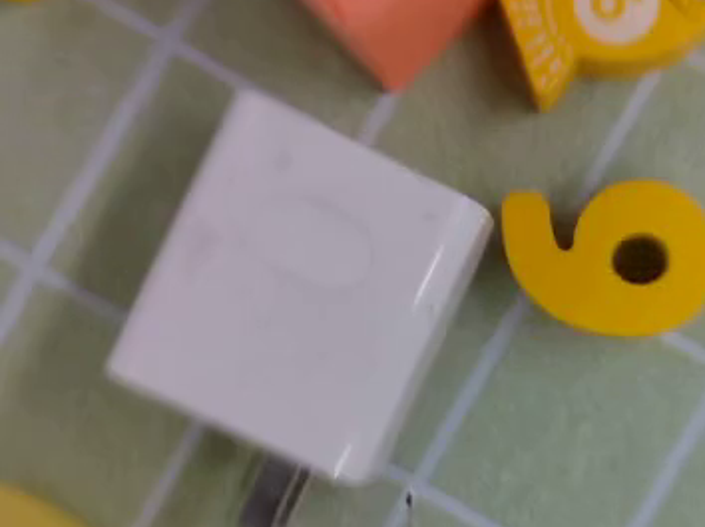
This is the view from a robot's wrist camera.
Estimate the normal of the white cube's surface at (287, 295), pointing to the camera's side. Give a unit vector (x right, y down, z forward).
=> [-0.13, -0.13, -0.98]
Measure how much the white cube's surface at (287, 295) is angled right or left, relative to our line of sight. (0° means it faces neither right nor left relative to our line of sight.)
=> Left by 10 deg
